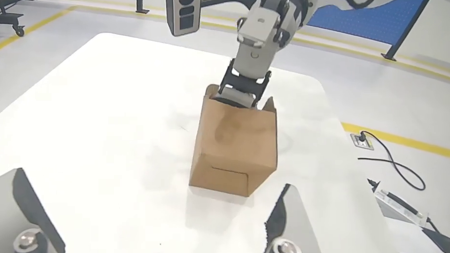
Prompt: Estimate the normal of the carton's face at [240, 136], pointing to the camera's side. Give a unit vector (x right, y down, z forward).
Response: x=0.27, y=-0.59, z=-0.76

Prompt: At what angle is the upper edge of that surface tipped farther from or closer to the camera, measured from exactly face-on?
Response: 36 degrees farther

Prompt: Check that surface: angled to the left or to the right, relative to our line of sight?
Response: right

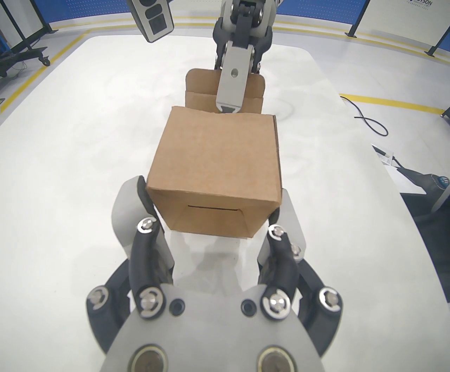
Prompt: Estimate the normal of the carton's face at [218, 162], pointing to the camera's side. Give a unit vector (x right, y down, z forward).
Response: x=0.12, y=-0.57, z=-0.81

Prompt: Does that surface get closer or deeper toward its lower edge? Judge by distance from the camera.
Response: closer

